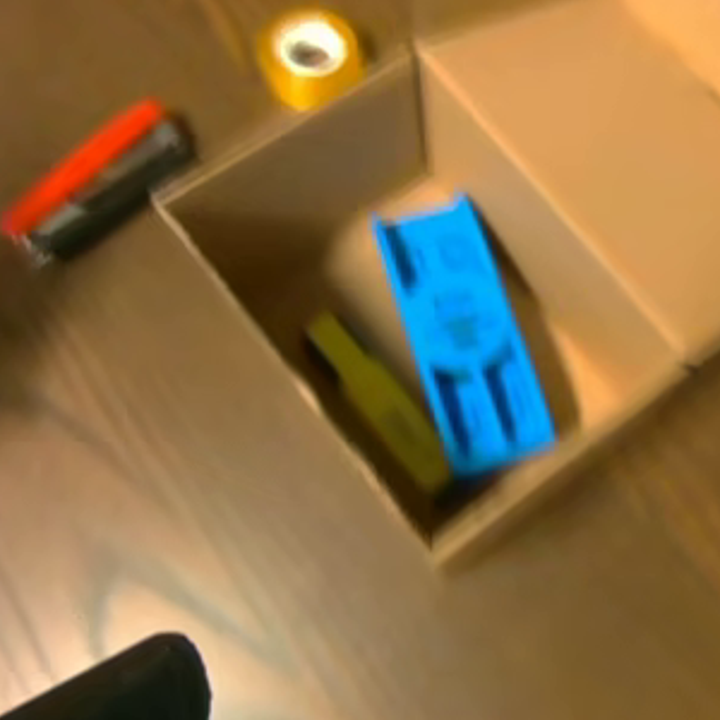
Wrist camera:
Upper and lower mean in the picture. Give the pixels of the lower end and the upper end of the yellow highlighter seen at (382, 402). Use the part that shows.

(447, 483) and (315, 319)

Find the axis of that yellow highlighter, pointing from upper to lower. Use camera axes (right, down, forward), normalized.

(0.57, 0.73, -0.37)

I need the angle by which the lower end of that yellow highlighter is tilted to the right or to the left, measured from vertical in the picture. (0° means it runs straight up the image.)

Right by 39°.

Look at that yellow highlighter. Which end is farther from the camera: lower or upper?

Upper.

